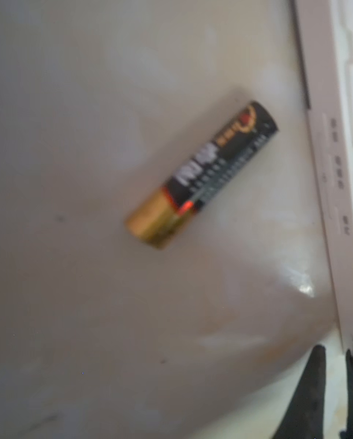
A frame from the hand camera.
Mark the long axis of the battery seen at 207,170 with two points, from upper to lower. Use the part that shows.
267,111 and 139,238
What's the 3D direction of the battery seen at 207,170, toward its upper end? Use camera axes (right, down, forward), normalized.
x=0.65, y=-0.74, z=-0.15
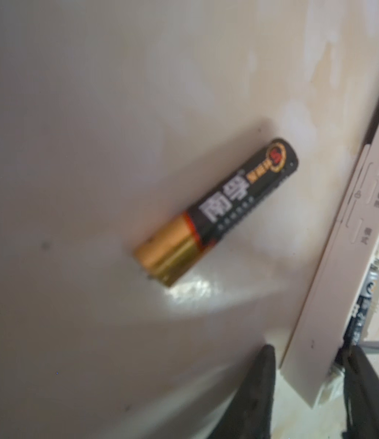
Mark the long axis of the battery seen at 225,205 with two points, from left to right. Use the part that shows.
149,274 and 290,146
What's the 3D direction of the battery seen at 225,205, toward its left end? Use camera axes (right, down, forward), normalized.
x=-0.74, y=0.67, z=-0.09
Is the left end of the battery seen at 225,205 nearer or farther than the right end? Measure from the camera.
Nearer
